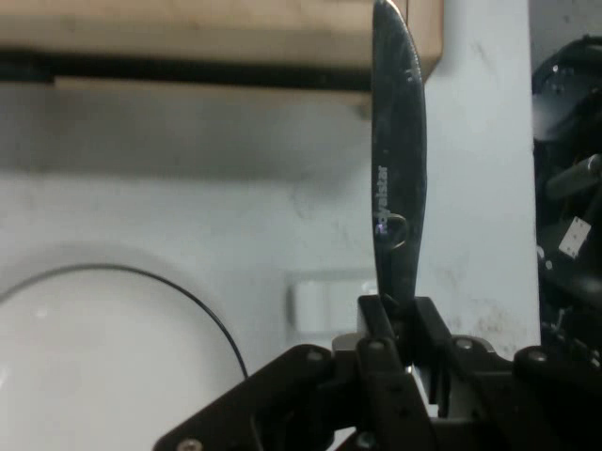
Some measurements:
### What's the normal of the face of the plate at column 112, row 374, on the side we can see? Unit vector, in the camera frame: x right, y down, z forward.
(0.03, -0.09, -1.00)

